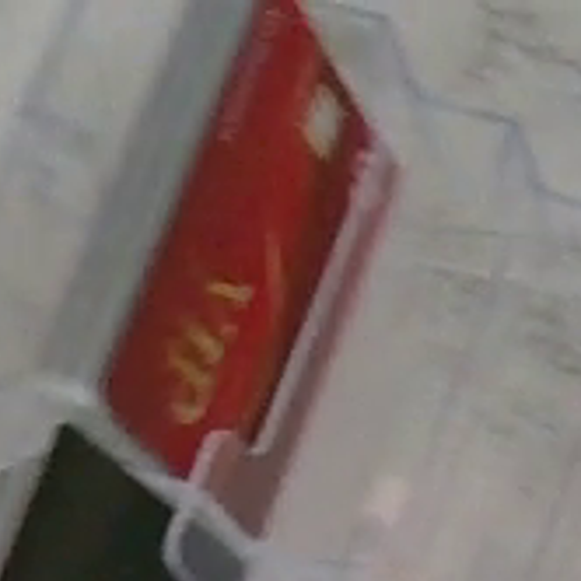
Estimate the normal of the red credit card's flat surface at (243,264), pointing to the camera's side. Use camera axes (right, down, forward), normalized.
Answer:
(0.81, -0.01, -0.59)
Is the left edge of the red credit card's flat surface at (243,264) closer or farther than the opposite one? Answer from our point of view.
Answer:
closer
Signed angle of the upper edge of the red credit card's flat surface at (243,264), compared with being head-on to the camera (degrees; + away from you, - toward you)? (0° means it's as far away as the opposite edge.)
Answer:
2
